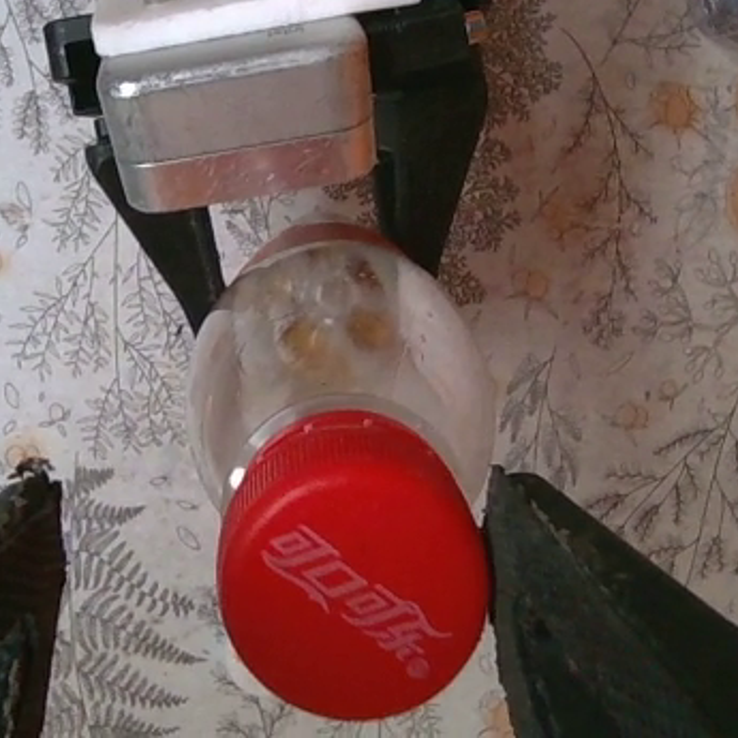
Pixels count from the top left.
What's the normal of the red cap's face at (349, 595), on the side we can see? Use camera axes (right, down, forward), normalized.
[0.09, 0.31, -0.95]
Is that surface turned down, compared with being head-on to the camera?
Yes
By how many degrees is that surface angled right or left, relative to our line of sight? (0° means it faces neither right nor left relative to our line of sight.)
Right by 4 degrees
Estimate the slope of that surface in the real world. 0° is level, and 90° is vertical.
9 degrees
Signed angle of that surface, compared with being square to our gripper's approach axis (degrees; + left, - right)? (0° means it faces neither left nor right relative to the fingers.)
2
